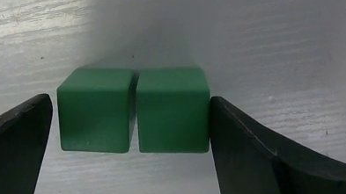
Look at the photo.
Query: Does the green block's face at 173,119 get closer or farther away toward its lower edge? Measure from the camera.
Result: Farther away
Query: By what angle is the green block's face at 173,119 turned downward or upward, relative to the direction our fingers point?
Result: 36 degrees up
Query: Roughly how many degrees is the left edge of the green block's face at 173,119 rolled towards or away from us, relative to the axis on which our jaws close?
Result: 2 degrees away
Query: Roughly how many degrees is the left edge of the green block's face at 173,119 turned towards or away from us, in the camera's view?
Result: 3 degrees towards
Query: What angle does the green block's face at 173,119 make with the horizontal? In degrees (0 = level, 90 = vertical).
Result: 2 degrees
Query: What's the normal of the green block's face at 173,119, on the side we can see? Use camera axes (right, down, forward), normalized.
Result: (0.04, 0.34, -0.94)
